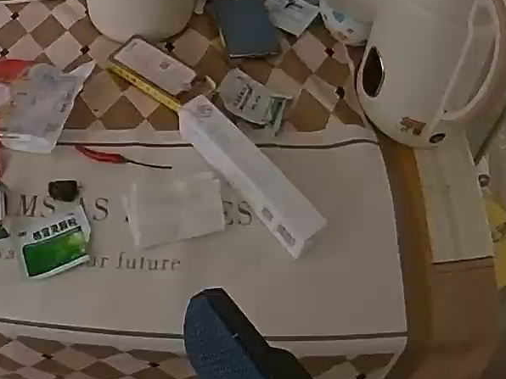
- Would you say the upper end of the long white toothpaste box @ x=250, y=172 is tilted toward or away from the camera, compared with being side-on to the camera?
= Away from the camera
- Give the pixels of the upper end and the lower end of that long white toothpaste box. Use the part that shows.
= x=184, y=104 and x=312, y=243
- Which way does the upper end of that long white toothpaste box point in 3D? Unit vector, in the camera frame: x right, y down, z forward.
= [-0.65, -0.68, 0.33]
